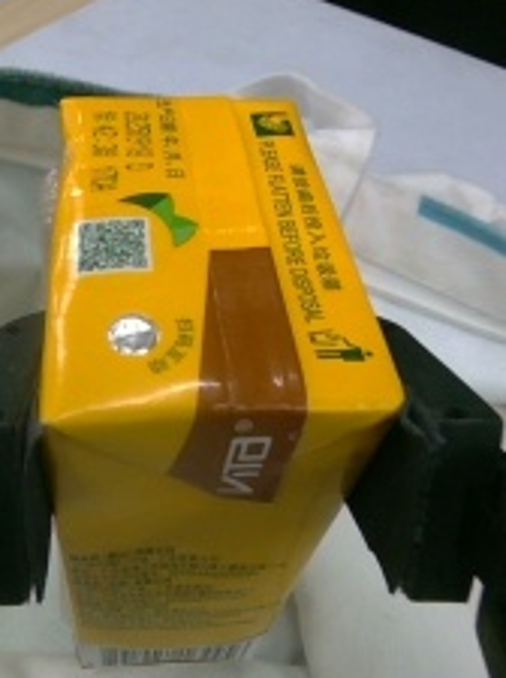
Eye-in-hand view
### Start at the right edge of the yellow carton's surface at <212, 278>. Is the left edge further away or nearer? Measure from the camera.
Nearer

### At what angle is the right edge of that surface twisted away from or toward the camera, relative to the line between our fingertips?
Away by 1 degree

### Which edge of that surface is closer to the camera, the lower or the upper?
Lower

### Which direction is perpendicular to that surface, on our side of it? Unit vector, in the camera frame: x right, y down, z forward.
(0.18, -0.54, -0.82)

